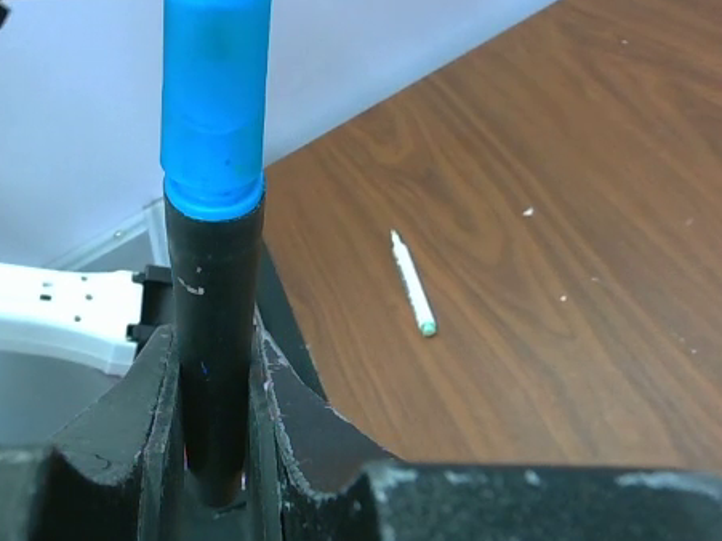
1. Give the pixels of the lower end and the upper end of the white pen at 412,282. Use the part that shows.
430,335 and 393,230
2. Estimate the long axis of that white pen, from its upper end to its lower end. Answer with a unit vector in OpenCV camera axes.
(0.21, 0.74, -0.64)
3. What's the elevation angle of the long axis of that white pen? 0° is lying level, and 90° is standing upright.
2°
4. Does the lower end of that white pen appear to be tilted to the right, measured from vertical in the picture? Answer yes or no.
yes
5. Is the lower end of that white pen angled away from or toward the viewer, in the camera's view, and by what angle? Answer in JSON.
{"direction": "toward", "degrees": 37}
